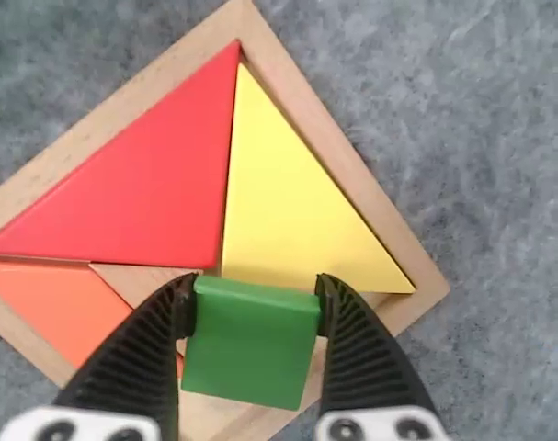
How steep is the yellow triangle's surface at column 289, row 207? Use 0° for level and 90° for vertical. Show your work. Normal (right, down, forward): x=0.21, y=0.18, z=-0.96
Up: x=0.21, y=0.21, z=-0.96
Result: 2°
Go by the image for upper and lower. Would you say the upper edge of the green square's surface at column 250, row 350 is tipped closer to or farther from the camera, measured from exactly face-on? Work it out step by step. Normal (right, down, forward): x=0.00, y=0.34, z=-0.94
Result: closer
